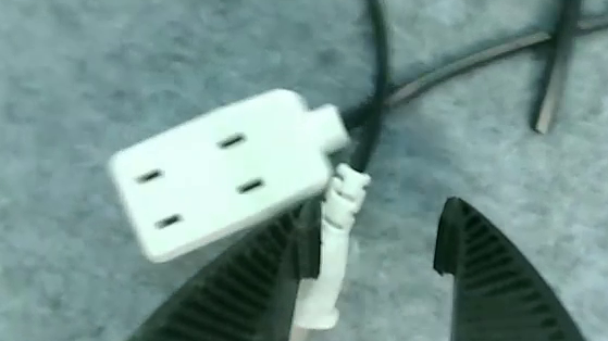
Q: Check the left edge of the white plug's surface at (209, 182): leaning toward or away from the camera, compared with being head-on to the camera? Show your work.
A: Normal (right, down, forward): (-0.16, 0.06, -0.99)
Result: away from the camera
